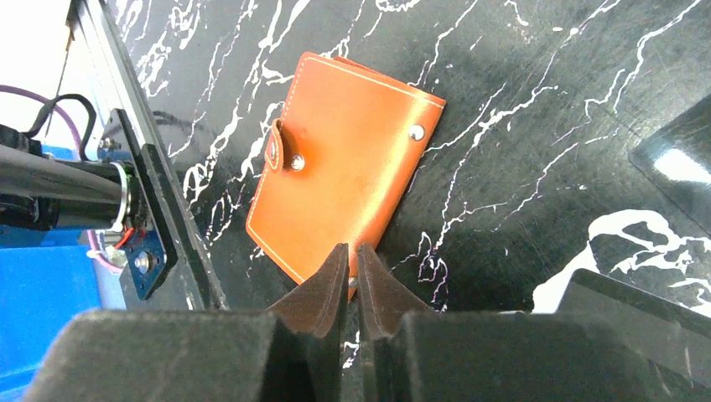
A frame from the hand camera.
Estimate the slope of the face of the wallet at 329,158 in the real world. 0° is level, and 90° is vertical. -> 2 deg
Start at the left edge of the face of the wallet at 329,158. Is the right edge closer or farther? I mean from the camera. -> Closer
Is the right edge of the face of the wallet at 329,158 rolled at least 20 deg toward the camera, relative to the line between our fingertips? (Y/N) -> Y
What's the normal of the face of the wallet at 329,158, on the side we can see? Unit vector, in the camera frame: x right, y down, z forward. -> [-0.60, -0.01, -0.80]
